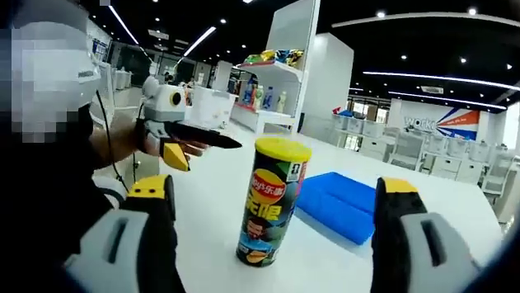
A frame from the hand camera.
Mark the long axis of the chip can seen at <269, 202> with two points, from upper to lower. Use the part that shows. <287, 137> and <249, 265>
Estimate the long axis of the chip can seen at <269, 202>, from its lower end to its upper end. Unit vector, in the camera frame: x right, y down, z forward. x=0.22, y=-0.94, z=-0.28
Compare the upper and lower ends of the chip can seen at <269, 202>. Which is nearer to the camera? the upper end
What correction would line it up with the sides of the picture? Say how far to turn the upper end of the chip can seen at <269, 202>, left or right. turn it left by 17 degrees
